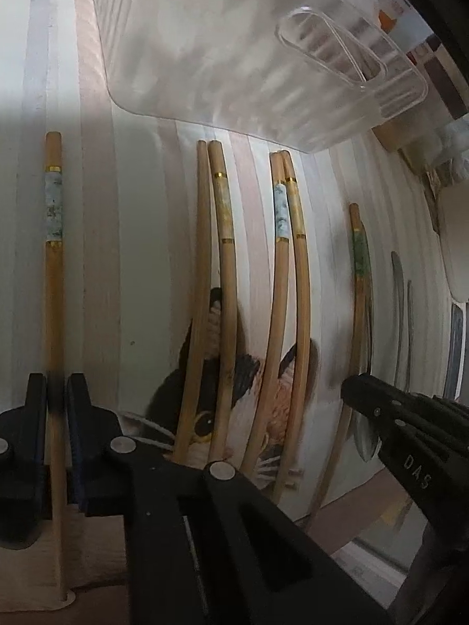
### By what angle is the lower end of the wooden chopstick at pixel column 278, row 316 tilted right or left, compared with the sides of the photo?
6° left

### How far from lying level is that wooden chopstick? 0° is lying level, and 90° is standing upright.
1°

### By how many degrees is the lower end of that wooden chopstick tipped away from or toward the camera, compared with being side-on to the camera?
11° toward

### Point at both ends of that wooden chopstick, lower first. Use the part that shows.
column 243, row 476 and column 275, row 152

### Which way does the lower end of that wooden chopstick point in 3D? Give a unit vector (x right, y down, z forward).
(-0.12, 0.98, -0.15)

